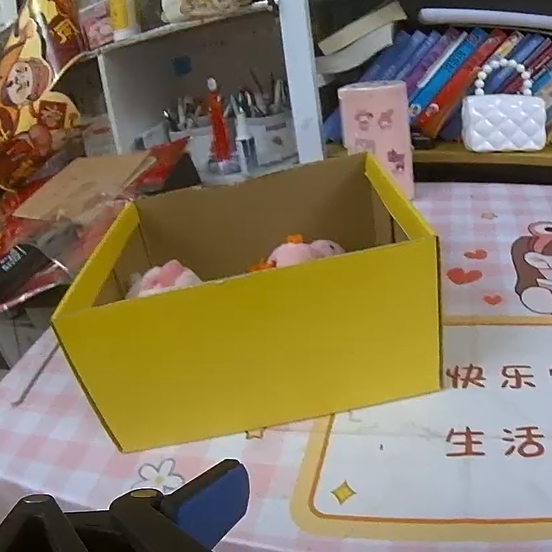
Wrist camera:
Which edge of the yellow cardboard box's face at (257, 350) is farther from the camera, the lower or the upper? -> The lower edge.
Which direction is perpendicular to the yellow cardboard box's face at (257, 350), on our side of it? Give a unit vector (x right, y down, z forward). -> (0.02, 0.47, -0.88)
